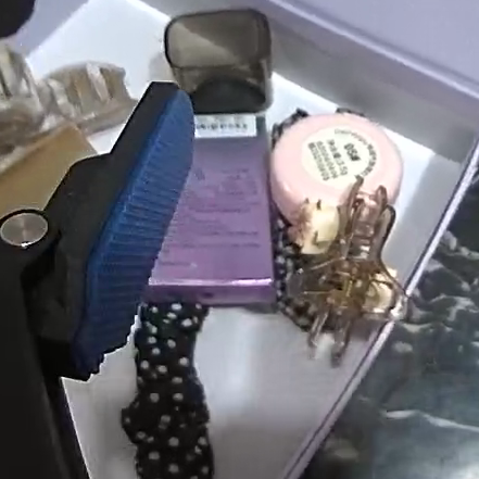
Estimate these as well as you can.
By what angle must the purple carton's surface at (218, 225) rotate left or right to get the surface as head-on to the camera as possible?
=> turn it 7 degrees right
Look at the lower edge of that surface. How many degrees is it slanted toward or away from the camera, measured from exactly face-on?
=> 36 degrees toward the camera
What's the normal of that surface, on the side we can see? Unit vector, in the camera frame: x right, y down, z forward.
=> x=-0.08, y=-0.57, z=-0.82
